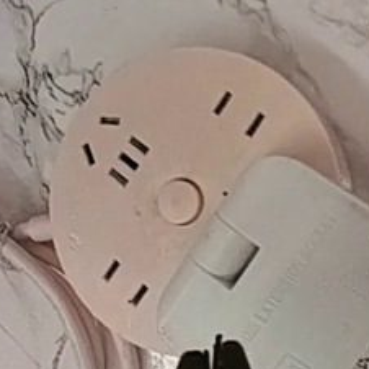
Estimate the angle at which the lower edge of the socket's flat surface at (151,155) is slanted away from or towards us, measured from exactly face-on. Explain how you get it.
Normal (right, down, forward): x=-0.38, y=-0.05, z=-0.92
Result: Towards by 6 deg.
